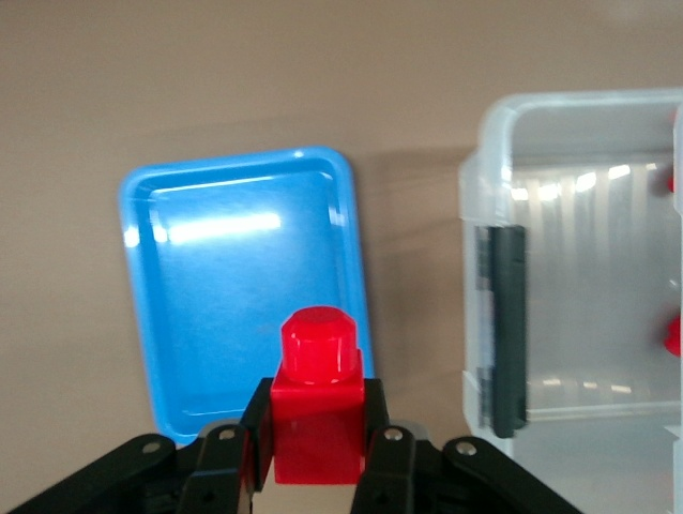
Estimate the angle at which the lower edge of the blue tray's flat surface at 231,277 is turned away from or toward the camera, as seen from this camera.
8° away

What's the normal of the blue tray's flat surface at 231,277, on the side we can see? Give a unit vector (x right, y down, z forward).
x=0.02, y=0.08, z=-1.00

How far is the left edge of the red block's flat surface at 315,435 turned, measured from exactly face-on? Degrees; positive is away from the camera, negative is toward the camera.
6

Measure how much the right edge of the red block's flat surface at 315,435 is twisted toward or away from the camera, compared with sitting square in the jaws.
2° toward

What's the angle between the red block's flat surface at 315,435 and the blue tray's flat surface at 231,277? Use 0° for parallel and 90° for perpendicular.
3°

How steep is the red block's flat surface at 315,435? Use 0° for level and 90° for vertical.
3°

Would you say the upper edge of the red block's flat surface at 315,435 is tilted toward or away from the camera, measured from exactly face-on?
toward

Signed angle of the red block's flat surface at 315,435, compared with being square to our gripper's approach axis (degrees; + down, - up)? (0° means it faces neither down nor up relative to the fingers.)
1

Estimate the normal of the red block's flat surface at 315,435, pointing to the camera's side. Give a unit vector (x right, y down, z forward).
x=-0.04, y=0.10, z=-0.99

